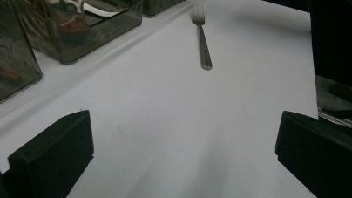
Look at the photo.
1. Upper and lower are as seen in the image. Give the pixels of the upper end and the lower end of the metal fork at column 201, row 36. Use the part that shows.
column 195, row 0 and column 207, row 69
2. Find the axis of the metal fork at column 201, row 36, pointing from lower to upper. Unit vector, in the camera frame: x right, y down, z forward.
[0.01, -0.70, 0.72]
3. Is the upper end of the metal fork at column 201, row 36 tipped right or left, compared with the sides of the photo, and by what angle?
Left by 10 degrees
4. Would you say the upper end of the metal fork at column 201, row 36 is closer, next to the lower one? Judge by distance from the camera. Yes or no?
No
